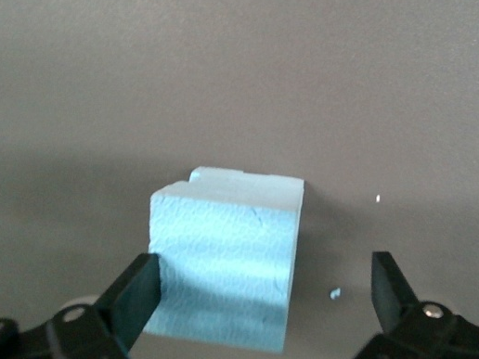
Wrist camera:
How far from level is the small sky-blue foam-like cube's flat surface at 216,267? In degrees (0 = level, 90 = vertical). 3°
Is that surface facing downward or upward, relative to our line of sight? down
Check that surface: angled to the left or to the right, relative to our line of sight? left
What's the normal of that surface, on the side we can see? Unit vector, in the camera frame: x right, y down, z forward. (-0.22, 0.19, -0.96)
